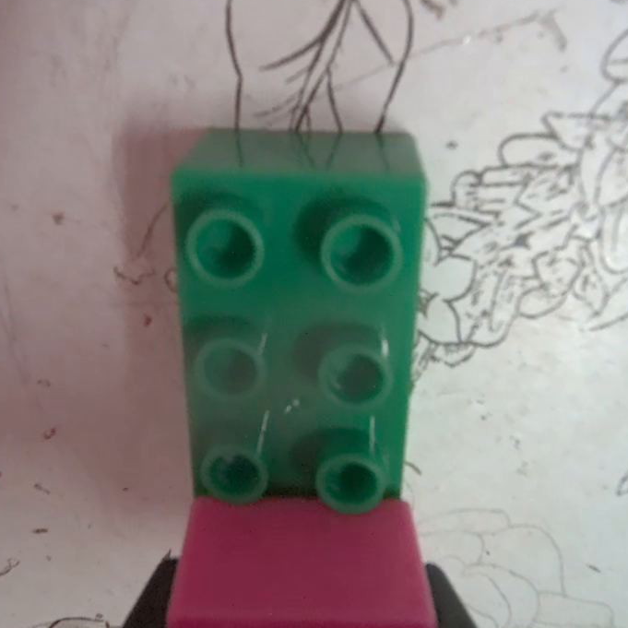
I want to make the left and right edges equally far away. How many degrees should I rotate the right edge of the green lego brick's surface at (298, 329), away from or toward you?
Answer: Turn it away from me by 3°.
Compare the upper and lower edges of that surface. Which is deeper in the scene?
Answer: The lower edge.
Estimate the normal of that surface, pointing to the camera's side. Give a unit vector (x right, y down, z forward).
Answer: (-0.02, 0.43, -0.90)
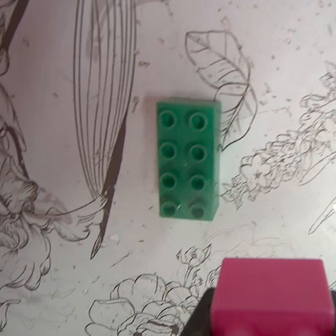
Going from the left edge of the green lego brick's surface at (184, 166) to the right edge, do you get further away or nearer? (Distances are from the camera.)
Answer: Nearer.
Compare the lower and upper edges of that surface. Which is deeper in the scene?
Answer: The lower edge.
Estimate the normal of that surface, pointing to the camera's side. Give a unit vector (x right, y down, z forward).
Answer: (-0.32, 0.29, -0.90)
